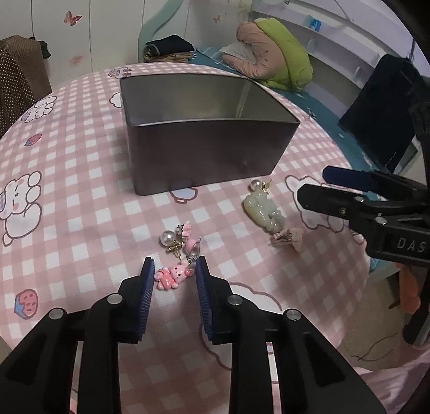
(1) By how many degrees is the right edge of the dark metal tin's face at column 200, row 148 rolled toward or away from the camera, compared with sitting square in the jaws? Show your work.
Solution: Normal (right, down, forward): [0.37, 0.82, -0.44]
Line between the fingertips: [0.98, 0.01, 0.20]
Result: 16 deg away
